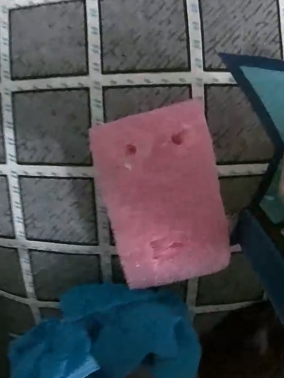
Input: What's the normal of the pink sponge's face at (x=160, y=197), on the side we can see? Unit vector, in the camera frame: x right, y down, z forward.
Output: x=-0.03, y=0.29, z=-0.96
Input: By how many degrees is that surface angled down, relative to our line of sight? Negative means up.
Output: 18
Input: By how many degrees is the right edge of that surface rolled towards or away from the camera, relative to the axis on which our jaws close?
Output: 7 degrees towards
